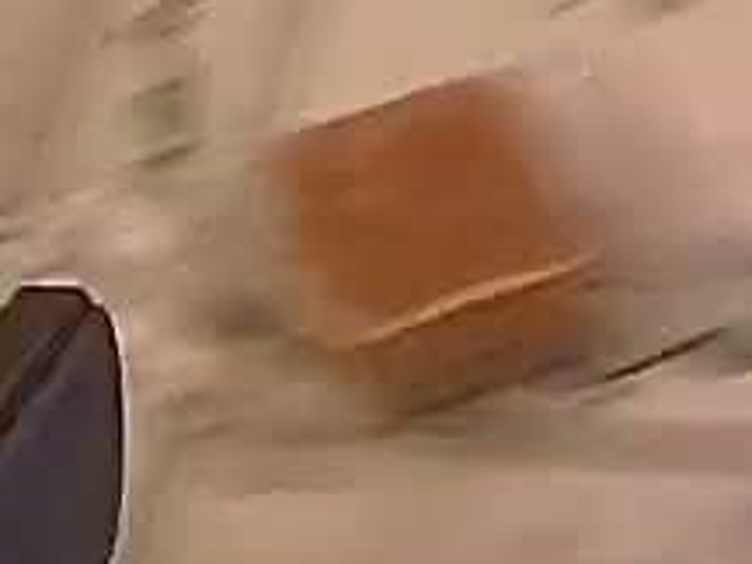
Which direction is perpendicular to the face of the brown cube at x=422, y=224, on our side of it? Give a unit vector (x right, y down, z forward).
(-0.22, -0.50, -0.84)
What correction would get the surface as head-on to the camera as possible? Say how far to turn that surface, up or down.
turn it 32° down
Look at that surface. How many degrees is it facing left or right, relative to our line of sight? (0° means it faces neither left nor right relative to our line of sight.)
14° left
